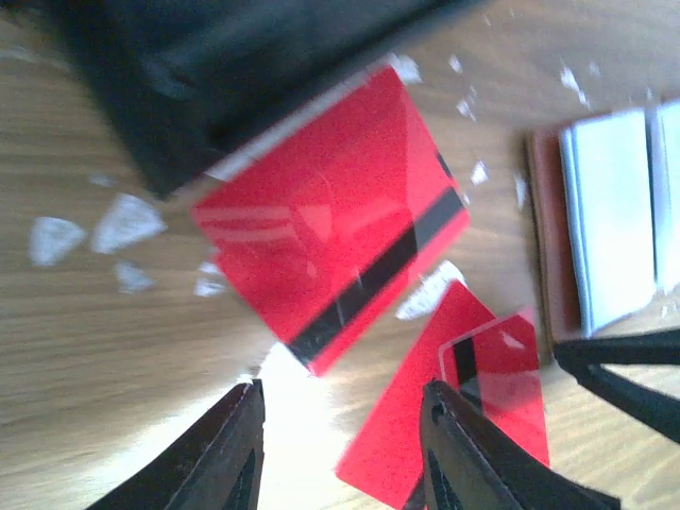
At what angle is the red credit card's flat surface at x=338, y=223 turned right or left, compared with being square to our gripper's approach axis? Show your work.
Normal (right, down, forward): x=0.45, y=0.05, z=-0.89
Fingers: x=0.00, y=-0.42, z=0.91
Result: Right by 29°

